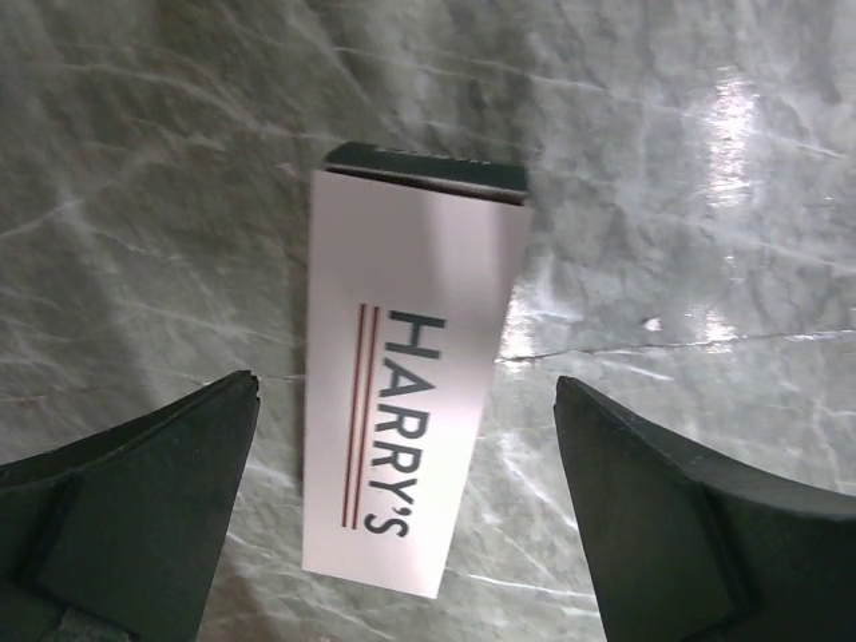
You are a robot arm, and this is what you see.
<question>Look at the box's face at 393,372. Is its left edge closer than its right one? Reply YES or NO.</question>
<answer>NO</answer>
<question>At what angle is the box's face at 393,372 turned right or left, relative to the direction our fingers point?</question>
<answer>7° left</answer>
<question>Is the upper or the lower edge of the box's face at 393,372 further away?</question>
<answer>lower</answer>
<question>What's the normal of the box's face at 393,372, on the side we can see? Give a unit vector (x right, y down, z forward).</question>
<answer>(-0.12, 0.48, -0.87)</answer>
